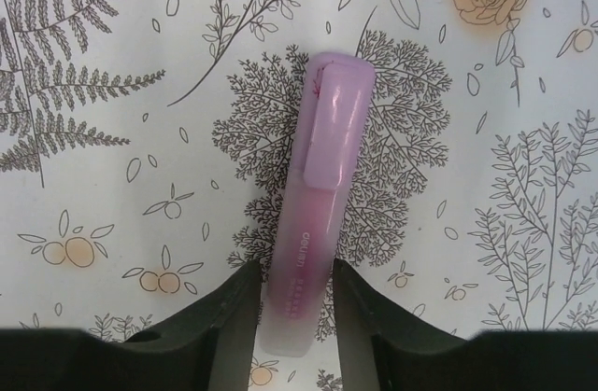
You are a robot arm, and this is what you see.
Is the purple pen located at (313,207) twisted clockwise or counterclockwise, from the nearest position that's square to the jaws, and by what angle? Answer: 12 degrees CW
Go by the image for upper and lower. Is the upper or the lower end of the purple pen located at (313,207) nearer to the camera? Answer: Upper
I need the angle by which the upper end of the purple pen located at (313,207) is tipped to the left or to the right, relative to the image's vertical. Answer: 11 degrees right
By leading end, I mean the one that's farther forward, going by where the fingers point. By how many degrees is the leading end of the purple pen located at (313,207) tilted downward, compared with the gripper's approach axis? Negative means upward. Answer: -60
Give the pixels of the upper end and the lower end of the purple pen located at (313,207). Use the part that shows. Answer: (344,54) and (283,356)
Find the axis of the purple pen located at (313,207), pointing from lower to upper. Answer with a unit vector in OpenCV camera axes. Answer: x=0.17, y=-0.94, z=-0.28
